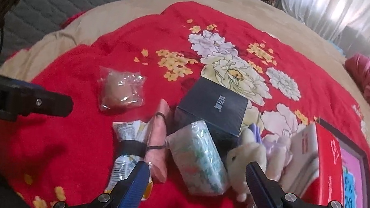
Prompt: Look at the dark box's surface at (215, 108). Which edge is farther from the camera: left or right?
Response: Right.

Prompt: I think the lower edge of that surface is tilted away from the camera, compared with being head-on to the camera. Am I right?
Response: Nope.

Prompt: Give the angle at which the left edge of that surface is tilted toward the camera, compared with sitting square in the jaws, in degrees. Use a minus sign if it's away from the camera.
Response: 14

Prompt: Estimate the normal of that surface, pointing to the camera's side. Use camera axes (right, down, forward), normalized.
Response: x=0.19, y=-0.69, z=-0.70

